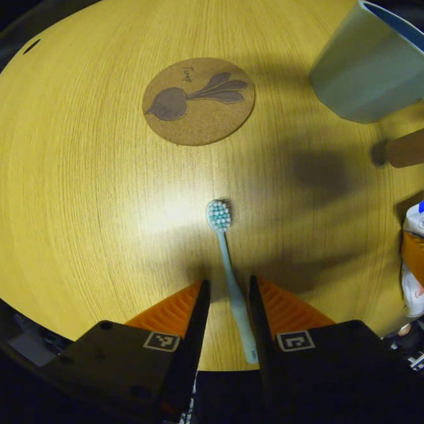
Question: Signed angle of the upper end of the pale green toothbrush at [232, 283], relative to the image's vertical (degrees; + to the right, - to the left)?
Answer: -14

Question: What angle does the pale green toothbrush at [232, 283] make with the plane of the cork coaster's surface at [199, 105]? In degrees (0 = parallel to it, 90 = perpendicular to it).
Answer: 2 degrees.

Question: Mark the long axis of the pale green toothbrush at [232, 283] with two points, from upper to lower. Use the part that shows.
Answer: [213, 200] and [254, 364]

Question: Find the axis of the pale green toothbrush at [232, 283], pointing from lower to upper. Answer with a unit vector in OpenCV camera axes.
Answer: (-0.19, -0.98, -0.06)

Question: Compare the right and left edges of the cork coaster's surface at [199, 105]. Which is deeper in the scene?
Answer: Left.

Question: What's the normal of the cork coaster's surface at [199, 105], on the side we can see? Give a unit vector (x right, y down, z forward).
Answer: (-0.08, 0.11, -0.99)

